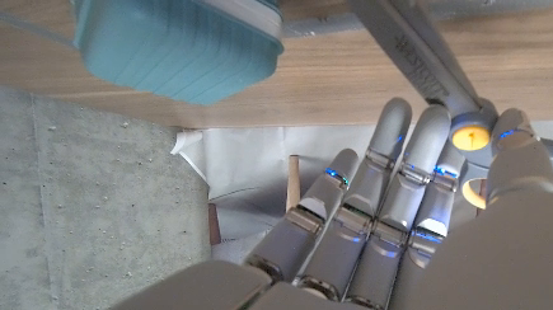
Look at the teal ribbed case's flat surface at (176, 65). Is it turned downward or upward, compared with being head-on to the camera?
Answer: Down
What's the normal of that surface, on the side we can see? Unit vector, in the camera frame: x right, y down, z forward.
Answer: x=-0.05, y=0.99, z=-0.13
